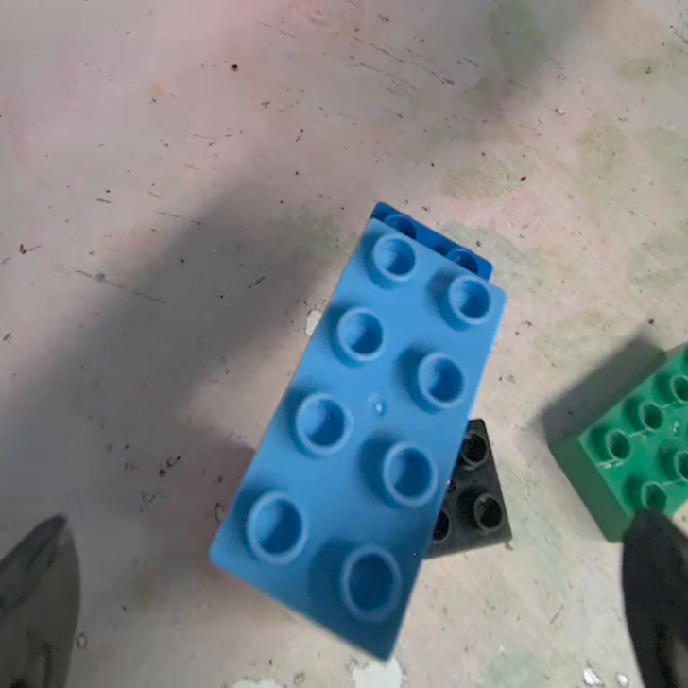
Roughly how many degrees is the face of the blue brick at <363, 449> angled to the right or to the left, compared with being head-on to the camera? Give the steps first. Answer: Normal (right, down, forward): [0.13, -0.27, -0.95]
Result: right by 9°
